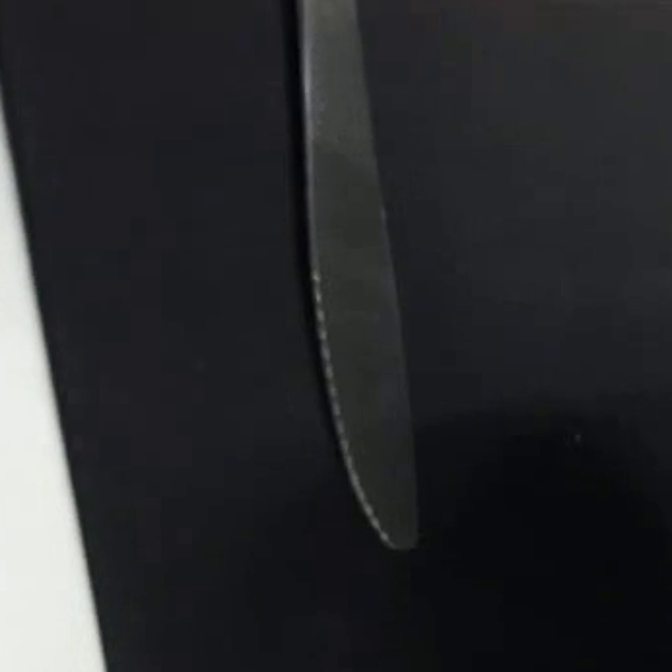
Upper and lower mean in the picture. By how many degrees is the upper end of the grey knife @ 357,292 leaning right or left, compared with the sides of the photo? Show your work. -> Ends: upper 321,0; lower 388,551
Result: 7° left
